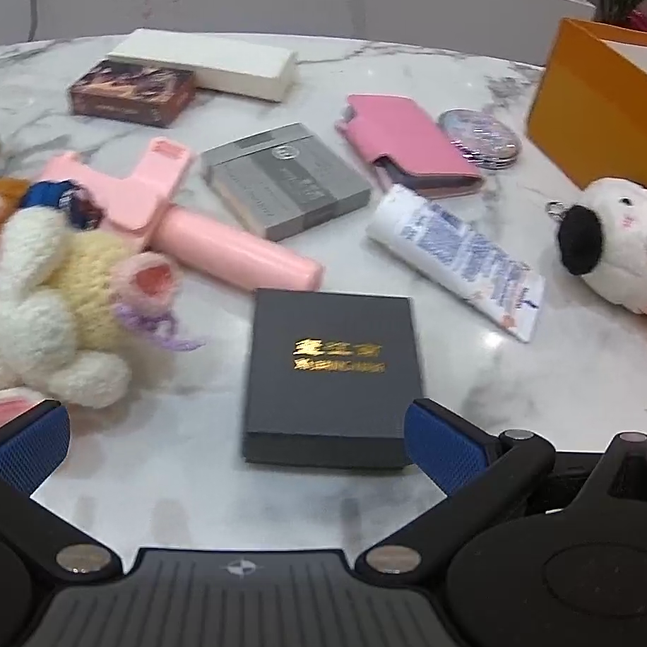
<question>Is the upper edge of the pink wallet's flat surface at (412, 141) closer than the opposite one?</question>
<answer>nope</answer>
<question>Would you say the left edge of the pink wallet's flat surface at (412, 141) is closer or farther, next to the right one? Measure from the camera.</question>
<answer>closer</answer>
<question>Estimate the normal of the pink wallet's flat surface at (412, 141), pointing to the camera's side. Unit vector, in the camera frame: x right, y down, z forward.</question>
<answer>(0.25, -0.60, -0.76)</answer>
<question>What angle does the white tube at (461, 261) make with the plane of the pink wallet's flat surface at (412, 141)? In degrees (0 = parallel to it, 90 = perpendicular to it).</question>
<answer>8 degrees</answer>
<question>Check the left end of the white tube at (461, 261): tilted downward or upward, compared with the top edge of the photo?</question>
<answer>up</answer>
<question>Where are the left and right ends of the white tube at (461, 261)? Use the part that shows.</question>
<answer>(377, 203) and (542, 321)</answer>
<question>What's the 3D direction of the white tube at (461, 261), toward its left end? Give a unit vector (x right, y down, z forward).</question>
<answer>(-0.82, -0.57, -0.01)</answer>
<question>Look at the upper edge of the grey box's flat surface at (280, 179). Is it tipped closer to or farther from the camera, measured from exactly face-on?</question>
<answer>farther</answer>
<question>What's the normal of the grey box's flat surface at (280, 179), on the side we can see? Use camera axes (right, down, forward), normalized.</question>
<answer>(0.16, -0.57, -0.81)</answer>
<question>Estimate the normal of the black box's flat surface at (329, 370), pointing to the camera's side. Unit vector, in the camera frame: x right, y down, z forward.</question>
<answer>(0.13, -0.60, -0.79)</answer>
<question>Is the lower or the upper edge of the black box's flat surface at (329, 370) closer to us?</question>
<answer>lower</answer>
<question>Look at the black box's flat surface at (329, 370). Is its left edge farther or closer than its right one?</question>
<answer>closer</answer>
